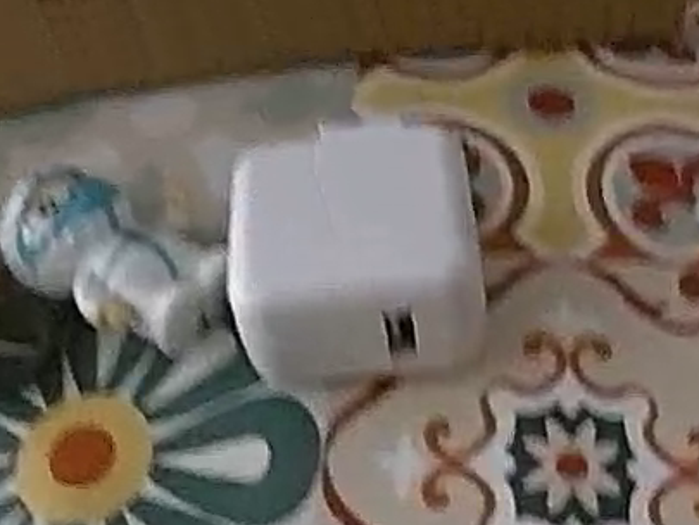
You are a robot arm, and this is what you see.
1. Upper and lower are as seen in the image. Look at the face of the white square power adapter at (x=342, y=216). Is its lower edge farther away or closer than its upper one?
Closer
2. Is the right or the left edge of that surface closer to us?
The right edge
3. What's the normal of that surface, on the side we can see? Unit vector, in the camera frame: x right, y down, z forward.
(-0.15, -0.63, -0.76)
